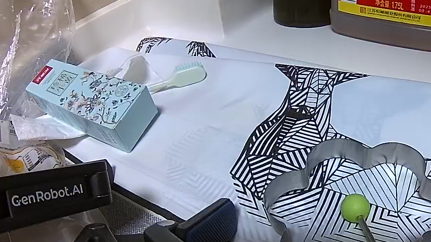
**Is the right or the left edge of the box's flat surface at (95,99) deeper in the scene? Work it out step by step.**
Normal (right, down, forward): (-0.21, -0.63, -0.75)
Result: left

